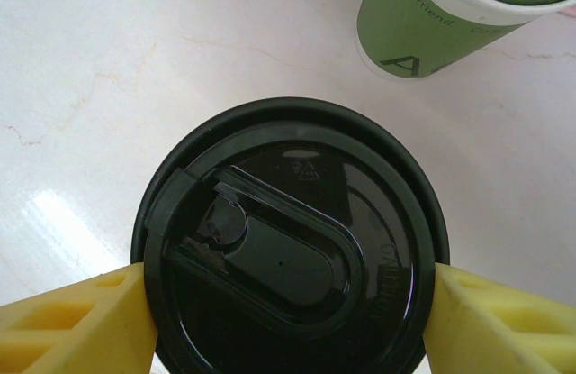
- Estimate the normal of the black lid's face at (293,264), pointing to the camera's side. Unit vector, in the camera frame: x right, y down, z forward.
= x=0.06, y=-0.01, z=-1.00
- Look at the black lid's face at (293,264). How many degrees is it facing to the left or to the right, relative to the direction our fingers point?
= 4 degrees right
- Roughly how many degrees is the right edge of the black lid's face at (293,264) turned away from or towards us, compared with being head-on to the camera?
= 4 degrees away
